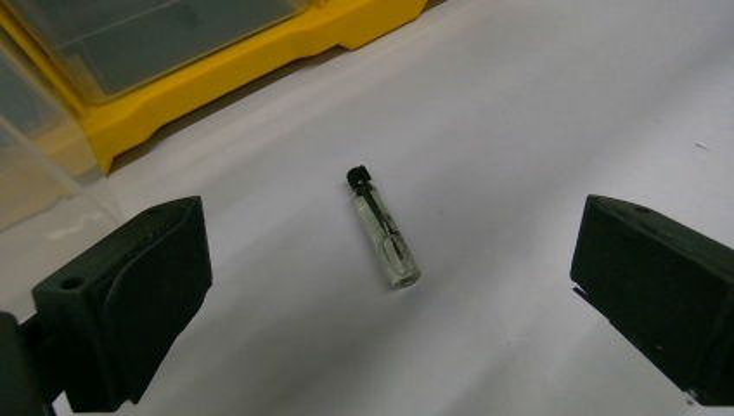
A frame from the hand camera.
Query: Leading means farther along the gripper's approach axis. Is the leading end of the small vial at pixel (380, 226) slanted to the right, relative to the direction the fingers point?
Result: No
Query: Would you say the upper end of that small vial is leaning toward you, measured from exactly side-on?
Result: No
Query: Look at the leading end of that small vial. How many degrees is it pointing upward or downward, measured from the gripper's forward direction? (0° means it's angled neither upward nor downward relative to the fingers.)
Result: Upward by 40°
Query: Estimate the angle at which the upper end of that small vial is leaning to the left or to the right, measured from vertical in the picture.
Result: To the left by 26°
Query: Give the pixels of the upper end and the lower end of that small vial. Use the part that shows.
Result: (352, 169) and (409, 285)
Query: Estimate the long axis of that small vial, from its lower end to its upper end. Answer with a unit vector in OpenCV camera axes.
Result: [-0.38, -0.78, 0.50]
